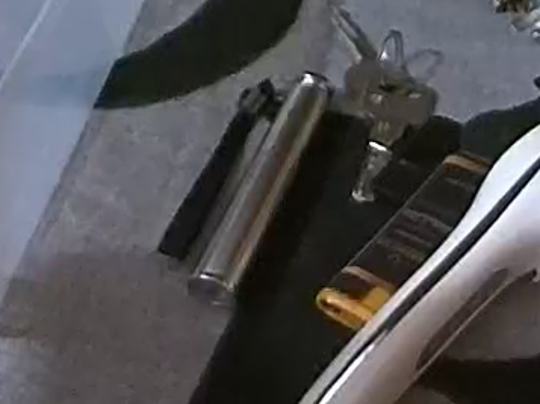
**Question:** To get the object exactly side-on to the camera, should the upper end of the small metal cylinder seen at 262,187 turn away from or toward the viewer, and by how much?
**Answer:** Turn it toward the viewer by 37°

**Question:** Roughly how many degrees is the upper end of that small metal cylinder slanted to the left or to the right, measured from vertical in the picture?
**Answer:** Right by 28°

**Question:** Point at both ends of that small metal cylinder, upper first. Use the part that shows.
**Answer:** 319,75 and 203,296

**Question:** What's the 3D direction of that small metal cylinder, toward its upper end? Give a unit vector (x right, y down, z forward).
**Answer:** [0.34, -0.74, 0.58]

